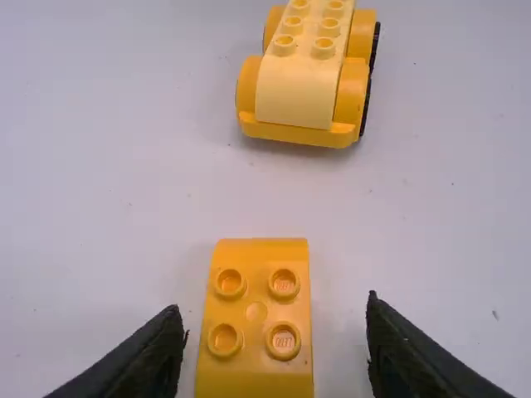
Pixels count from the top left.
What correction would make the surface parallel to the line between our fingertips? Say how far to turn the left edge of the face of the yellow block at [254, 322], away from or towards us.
Turn it towards us by 6 degrees
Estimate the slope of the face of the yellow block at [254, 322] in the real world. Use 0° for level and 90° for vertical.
4 degrees
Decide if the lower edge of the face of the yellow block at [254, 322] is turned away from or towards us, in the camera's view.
Towards
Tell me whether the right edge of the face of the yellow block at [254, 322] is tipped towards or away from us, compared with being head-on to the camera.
Towards
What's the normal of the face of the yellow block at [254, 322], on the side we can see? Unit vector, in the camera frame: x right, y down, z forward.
(-0.13, -0.52, -0.85)
